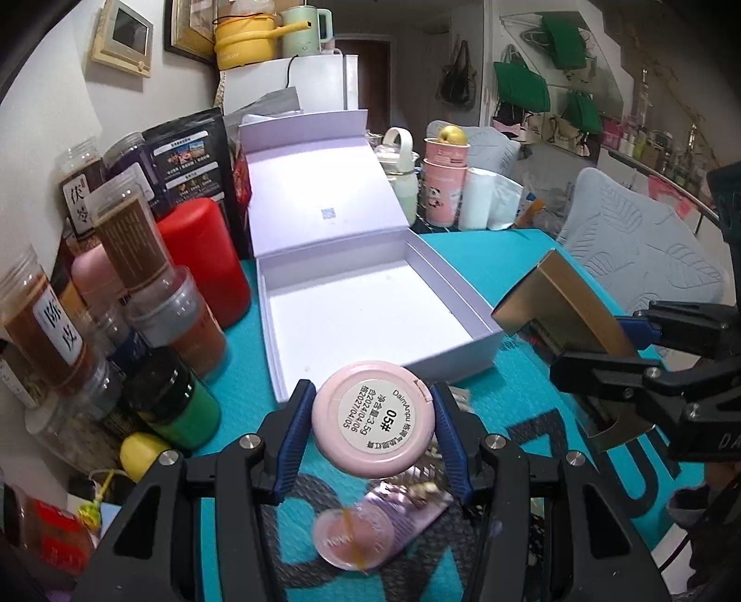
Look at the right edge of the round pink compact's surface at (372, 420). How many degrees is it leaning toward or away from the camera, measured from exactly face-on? Away by 3 degrees.
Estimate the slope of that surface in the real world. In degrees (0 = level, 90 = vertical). 13 degrees.
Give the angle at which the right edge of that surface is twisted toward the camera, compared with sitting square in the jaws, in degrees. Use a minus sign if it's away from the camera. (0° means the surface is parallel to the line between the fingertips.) -2
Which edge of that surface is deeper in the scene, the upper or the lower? Upper.
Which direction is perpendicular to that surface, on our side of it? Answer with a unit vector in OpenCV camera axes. x=0.05, y=-0.59, z=-0.81
